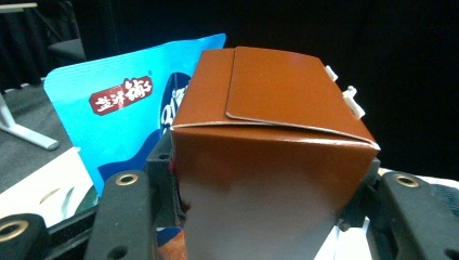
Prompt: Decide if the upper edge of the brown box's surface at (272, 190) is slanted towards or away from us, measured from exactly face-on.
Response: towards us

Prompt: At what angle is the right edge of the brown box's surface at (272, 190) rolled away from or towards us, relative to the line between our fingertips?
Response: towards us by 2 degrees

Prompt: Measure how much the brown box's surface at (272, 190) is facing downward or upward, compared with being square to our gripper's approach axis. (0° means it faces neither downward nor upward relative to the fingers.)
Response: downward by 17 degrees

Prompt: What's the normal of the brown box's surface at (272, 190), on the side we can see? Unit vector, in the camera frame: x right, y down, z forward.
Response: (-0.03, 0.56, -0.83)

